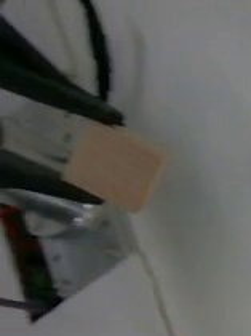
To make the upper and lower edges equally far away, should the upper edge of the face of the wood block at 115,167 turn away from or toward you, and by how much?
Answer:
Turn it away from me by 4°
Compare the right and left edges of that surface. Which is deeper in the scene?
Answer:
The left edge
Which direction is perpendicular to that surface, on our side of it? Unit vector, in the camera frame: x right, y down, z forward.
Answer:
(-0.15, 0.08, -0.99)
